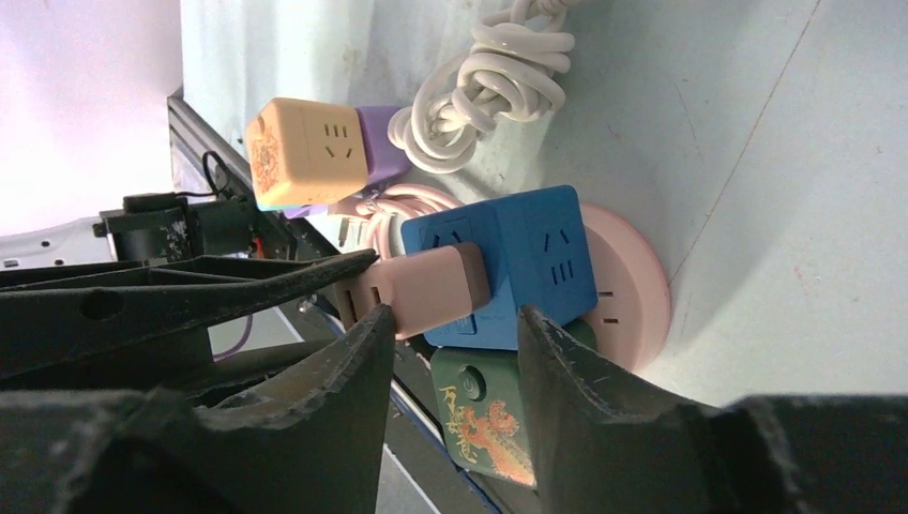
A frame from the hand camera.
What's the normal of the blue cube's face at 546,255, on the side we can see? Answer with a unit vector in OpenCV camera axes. x=0.67, y=-0.05, z=-0.74
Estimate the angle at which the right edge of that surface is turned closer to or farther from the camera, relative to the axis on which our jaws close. 43° farther from the camera.
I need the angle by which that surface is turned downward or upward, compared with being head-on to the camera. 5° upward.
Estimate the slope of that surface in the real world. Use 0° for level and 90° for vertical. 89°.
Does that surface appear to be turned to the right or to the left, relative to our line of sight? To the right.
